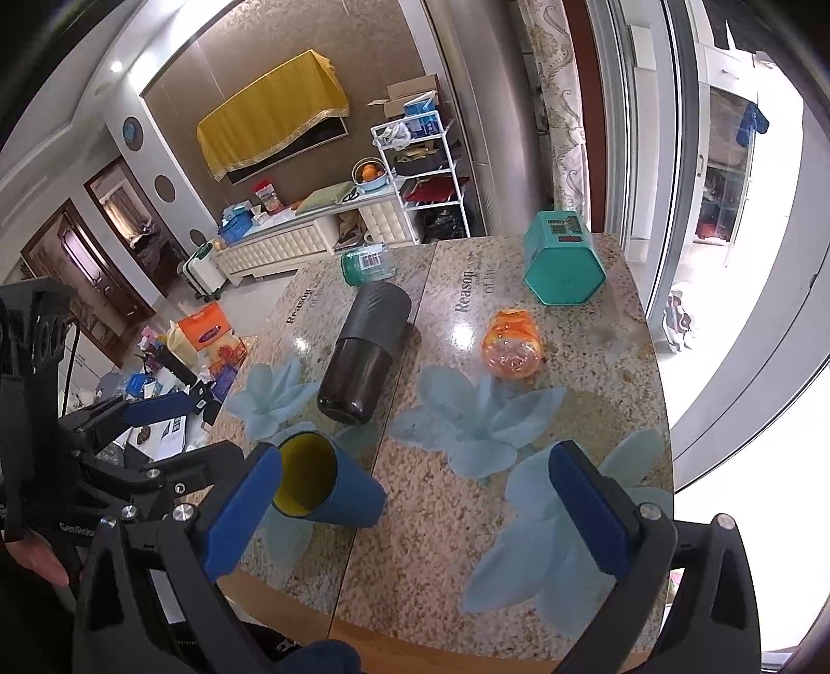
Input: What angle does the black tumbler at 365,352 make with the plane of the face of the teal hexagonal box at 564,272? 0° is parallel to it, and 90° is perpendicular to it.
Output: 80°
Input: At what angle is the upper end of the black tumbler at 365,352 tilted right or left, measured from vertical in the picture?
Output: 19° right
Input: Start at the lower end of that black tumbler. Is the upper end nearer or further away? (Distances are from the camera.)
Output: further away
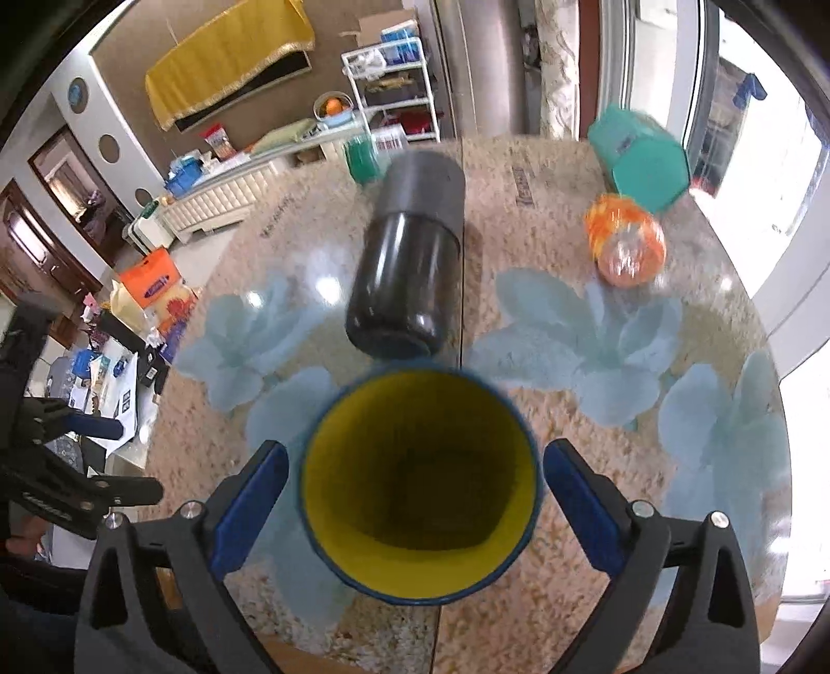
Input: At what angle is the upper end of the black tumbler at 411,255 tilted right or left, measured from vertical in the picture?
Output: 10° right
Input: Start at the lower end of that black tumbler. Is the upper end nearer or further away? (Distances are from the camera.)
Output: further away
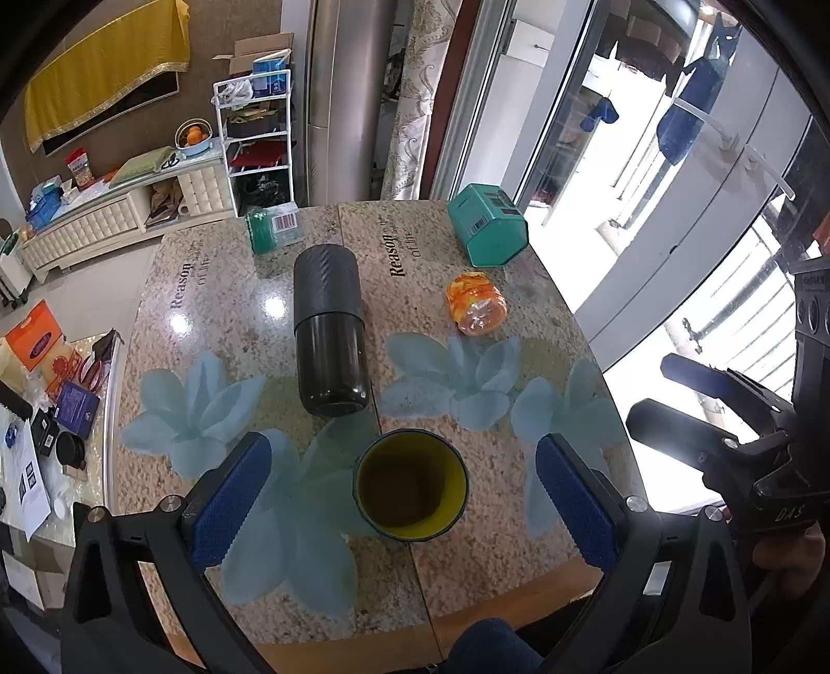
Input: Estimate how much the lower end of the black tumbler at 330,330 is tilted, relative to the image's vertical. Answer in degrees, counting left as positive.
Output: -3
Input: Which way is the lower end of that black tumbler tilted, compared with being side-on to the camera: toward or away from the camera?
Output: toward
